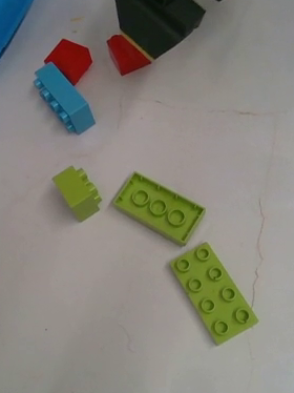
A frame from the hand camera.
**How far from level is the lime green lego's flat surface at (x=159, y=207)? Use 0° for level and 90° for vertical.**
2°

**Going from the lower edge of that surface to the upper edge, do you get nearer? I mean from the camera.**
No

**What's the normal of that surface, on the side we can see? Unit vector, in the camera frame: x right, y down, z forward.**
(-0.10, -0.37, -0.93)

